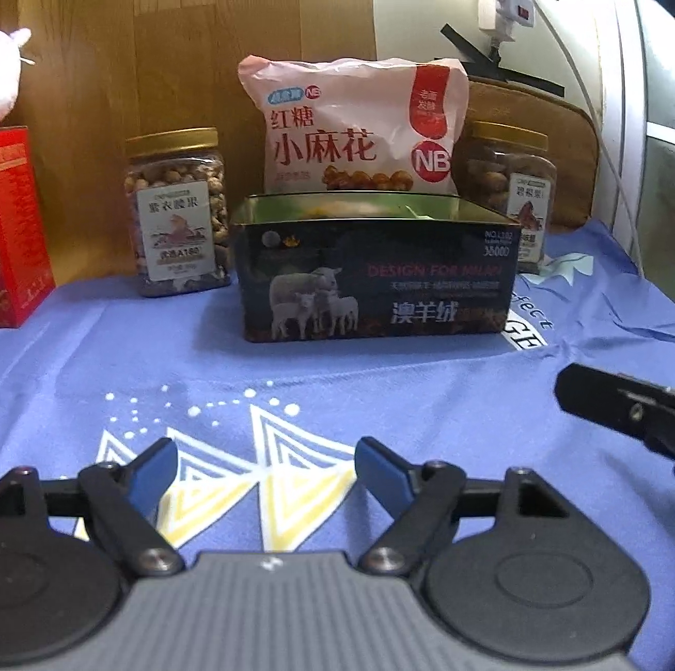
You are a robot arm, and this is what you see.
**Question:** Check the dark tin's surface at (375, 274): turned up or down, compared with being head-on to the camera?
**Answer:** Down

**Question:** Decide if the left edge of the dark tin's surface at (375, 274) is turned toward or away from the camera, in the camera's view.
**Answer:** Toward

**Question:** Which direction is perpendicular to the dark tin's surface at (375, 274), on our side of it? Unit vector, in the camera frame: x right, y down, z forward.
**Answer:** x=0.13, y=0.47, z=-0.87

